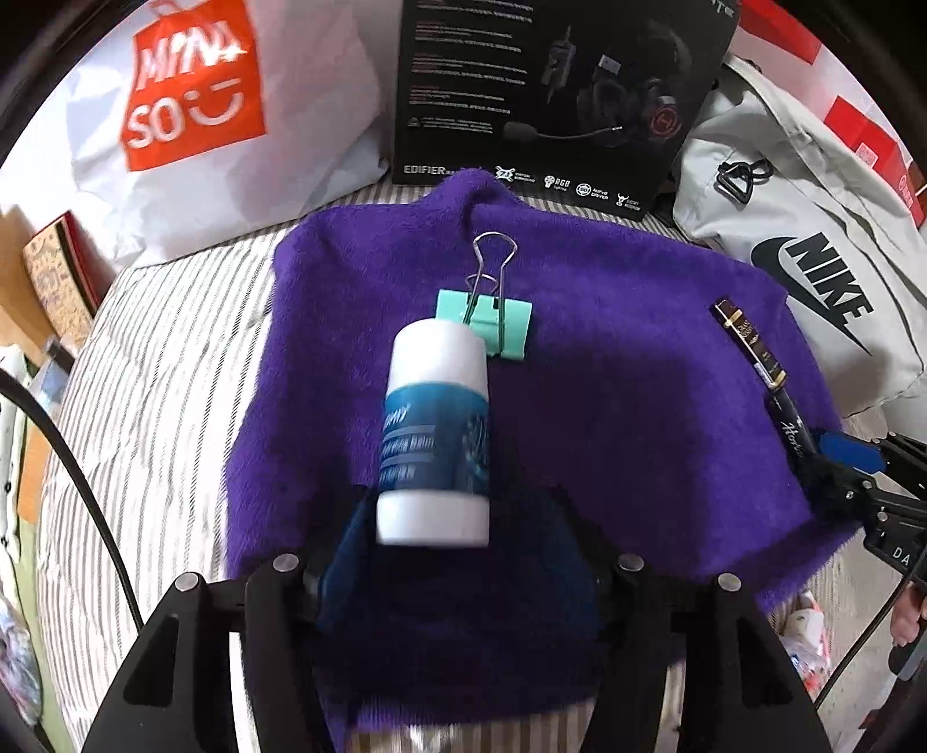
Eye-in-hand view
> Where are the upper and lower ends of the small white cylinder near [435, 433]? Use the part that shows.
[441, 319] and [430, 546]
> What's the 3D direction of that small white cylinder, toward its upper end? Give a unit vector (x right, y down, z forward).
[0.02, -0.88, 0.48]
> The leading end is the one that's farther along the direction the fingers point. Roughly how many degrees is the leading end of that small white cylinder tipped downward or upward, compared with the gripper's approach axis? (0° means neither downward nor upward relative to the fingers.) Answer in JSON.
{"direction": "up", "degrees": 50}
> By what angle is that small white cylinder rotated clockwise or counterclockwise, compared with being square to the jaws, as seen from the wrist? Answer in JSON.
{"direction": "CW", "degrees": 2}
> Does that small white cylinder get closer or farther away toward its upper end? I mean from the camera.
farther away
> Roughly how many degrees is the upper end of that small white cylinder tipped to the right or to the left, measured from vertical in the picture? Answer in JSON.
{"direction": "right", "degrees": 3}
